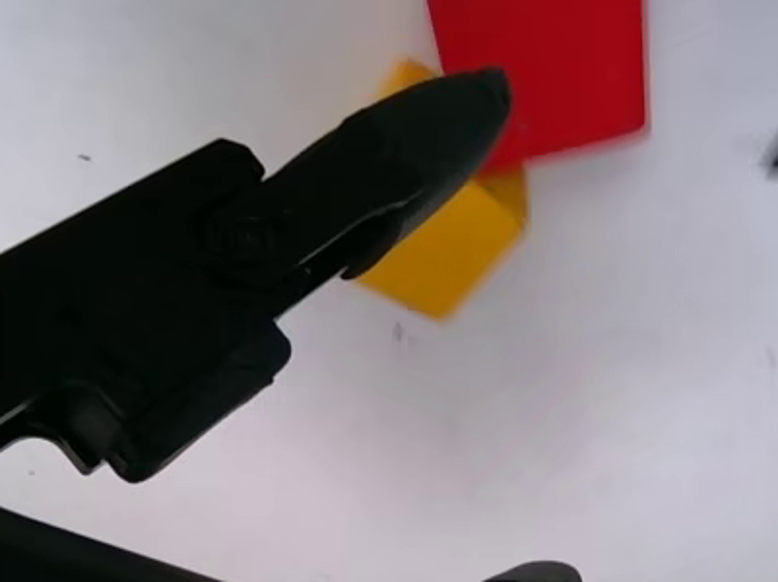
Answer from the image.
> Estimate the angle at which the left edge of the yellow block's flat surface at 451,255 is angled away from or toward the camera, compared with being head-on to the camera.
0°
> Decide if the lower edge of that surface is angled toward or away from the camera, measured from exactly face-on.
away
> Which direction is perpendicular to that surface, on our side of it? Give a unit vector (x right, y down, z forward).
(-0.06, 0.67, -0.74)
